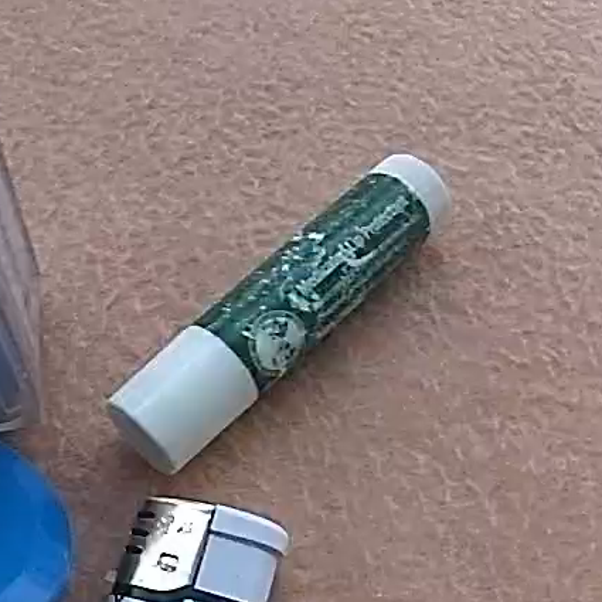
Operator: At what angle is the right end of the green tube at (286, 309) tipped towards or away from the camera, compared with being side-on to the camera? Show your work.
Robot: Ends: right (437, 171); left (135, 450)
Axis, left to right (right, down, forward): (0.66, -0.62, 0.42)
Result: Away from the camera by 25°
